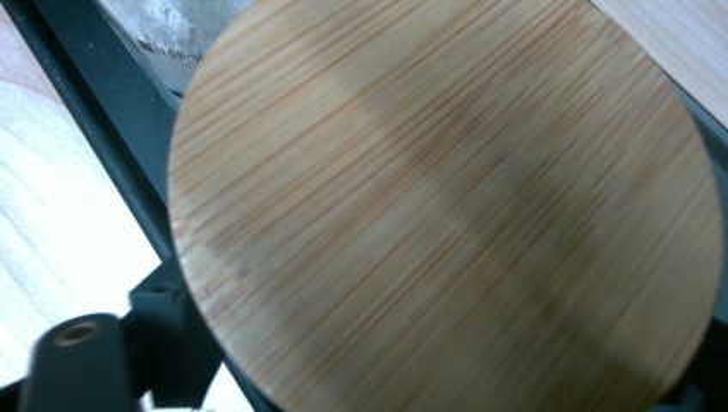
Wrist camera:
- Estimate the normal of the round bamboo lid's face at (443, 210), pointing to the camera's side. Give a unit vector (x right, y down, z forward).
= (0.09, -0.27, -0.96)
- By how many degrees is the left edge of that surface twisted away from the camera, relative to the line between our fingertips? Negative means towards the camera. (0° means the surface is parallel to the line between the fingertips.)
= -4
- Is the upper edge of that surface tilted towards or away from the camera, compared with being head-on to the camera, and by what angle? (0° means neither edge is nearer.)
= 16 degrees away
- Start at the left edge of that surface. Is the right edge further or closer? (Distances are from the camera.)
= further
